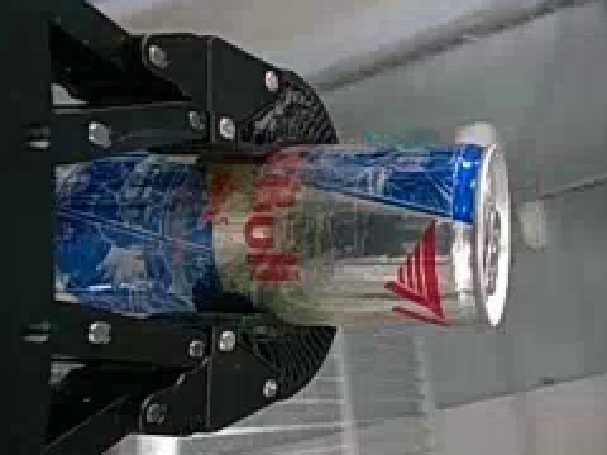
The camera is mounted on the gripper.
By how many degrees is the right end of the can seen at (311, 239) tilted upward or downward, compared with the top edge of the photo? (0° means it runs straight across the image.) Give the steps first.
Ends: right (509, 238); left (55, 240)
Result: 0 deg
